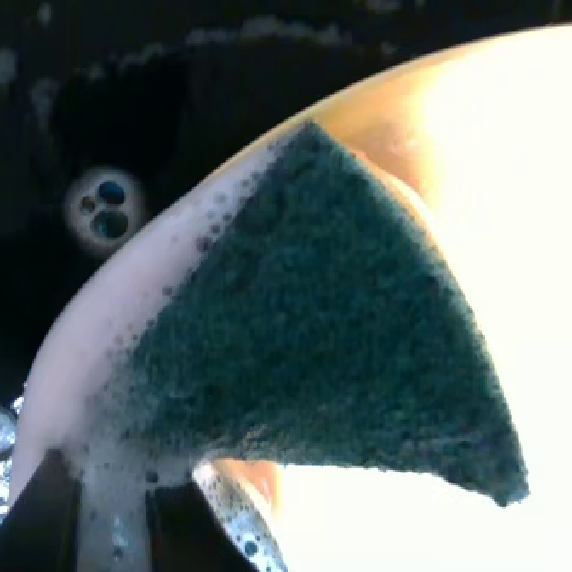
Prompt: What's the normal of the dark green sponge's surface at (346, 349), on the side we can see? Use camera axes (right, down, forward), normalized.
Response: (0.36, 0.15, -0.92)

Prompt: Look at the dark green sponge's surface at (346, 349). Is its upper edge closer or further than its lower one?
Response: Closer.

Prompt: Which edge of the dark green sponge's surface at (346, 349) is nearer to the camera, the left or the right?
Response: Left.

